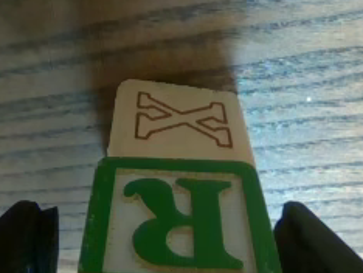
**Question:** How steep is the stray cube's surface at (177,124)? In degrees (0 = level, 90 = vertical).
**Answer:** 87 degrees

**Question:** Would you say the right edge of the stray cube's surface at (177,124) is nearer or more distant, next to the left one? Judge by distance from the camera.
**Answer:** more distant

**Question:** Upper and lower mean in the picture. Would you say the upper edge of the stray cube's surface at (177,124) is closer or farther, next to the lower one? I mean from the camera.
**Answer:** farther

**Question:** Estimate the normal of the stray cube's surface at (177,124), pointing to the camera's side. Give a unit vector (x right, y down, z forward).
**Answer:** x=0.12, y=-0.83, z=-0.55

